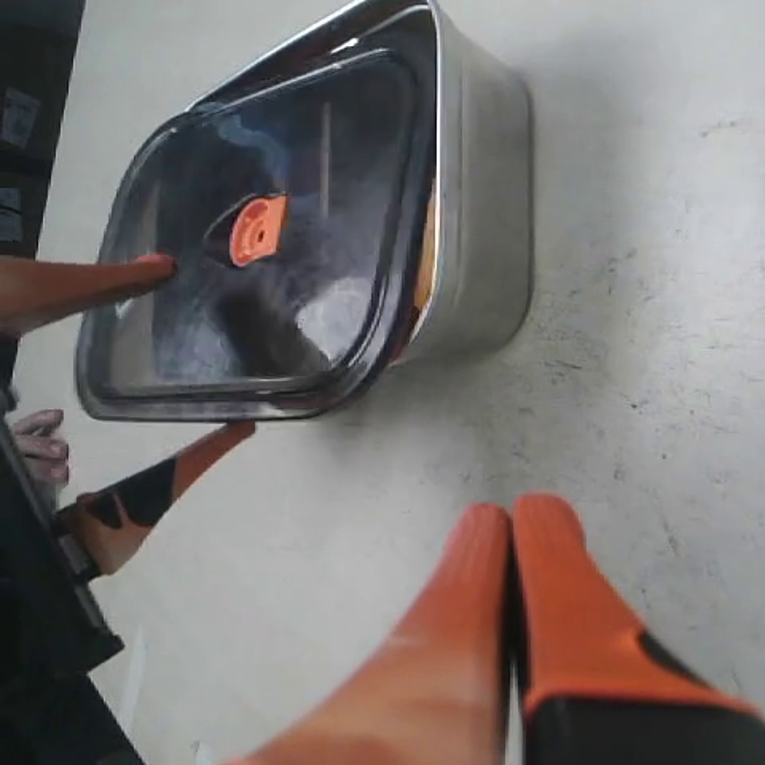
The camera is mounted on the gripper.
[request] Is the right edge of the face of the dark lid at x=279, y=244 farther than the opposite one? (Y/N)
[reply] N
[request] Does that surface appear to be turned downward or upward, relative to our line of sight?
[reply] Upward.
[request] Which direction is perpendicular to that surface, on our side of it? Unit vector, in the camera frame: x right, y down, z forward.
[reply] [-0.71, -0.21, -0.67]
